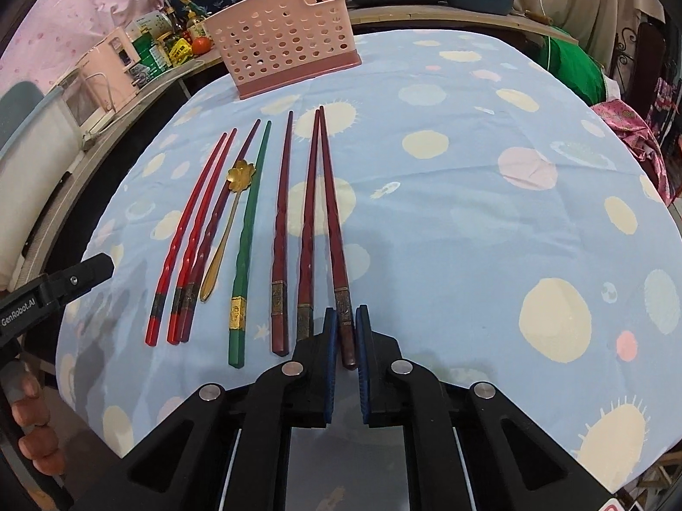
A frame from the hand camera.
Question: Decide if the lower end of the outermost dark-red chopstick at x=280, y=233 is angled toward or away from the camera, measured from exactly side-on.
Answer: toward

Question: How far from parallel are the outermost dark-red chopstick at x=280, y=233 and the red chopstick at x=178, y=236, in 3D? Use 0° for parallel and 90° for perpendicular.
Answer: 5 degrees

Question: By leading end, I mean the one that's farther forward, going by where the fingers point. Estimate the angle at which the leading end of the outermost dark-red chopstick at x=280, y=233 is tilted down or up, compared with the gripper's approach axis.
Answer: 42 degrees up

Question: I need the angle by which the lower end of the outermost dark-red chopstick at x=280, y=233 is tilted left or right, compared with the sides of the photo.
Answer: 3 degrees left

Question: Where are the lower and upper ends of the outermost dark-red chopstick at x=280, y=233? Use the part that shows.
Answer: x=280, y=356 and x=291, y=110

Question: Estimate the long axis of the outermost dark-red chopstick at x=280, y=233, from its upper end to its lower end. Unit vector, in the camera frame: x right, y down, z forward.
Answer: (0.10, 0.84, -0.53)

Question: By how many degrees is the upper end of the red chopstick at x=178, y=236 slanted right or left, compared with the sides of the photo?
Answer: 19 degrees right

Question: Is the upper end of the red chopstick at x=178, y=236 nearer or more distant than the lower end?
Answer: more distant

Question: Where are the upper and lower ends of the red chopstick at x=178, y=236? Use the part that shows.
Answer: x=225, y=132 and x=150, y=345

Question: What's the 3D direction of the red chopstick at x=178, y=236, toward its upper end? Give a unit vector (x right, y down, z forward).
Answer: (-0.02, -0.85, 0.52)

